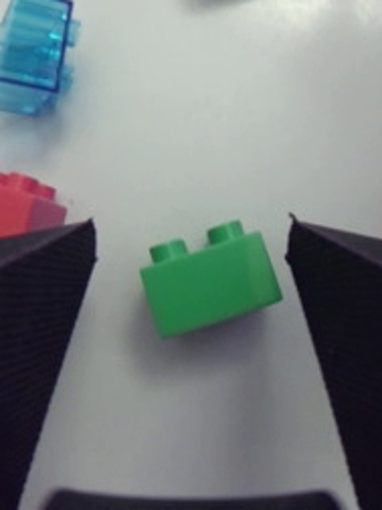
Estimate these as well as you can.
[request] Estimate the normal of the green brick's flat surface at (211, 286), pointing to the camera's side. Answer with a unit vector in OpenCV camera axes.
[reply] (-0.04, 0.11, -0.99)
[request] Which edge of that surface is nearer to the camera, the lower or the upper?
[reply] Upper.
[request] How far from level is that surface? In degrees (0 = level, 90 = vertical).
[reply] 6 degrees.
